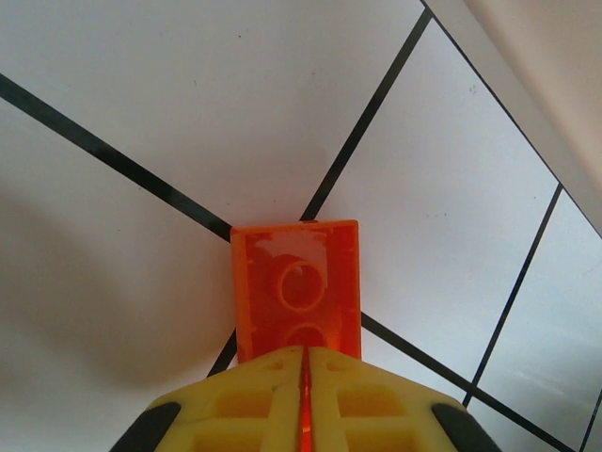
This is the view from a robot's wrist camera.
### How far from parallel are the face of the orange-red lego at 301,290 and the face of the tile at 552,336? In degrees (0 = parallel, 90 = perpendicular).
5°

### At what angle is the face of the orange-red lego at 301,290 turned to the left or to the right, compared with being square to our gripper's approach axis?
right by 24°

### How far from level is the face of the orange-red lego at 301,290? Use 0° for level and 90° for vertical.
5°

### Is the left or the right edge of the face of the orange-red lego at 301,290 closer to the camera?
left

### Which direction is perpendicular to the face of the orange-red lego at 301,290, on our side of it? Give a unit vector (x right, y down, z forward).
x=0.38, y=0.07, z=-0.92

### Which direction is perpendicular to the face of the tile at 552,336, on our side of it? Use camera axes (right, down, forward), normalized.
x=0.46, y=0.06, z=-0.89

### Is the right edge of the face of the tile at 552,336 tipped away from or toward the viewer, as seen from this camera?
away

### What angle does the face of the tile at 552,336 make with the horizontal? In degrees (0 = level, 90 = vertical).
0°

